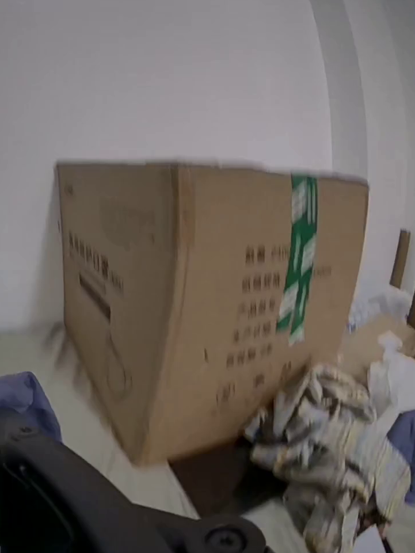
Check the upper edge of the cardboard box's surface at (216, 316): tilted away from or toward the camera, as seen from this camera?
Toward
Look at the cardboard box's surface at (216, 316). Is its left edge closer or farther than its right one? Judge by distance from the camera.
Closer
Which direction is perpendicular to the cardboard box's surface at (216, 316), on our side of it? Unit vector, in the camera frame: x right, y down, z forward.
(0.57, 0.32, -0.75)
